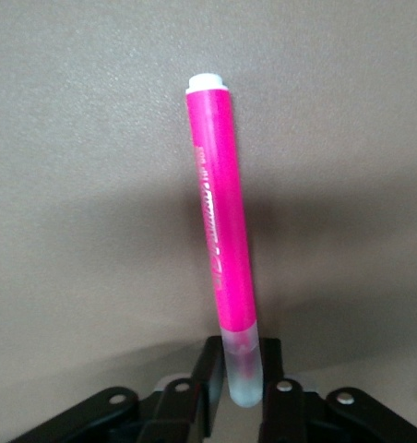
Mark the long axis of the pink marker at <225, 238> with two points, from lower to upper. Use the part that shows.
<248, 406> and <204, 73>
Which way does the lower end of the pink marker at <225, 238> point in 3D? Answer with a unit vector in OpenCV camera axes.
[0.13, 0.96, 0.23]
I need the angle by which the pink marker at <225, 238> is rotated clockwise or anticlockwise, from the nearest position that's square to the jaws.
Anticlockwise by 4 degrees
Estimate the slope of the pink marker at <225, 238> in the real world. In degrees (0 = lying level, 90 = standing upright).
2 degrees
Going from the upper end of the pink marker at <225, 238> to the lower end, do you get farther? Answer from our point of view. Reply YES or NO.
YES
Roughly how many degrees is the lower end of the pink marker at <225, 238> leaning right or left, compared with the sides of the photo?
Right by 7 degrees
